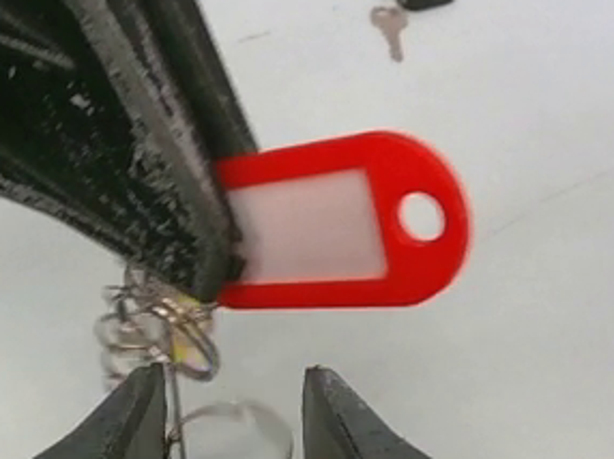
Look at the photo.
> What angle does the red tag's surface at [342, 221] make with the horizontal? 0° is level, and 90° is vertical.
66 degrees
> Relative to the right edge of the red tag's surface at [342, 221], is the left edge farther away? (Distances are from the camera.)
yep
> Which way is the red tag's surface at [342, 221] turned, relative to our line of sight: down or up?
down
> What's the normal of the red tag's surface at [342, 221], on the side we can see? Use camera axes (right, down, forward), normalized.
x=-0.57, y=0.23, z=-0.79
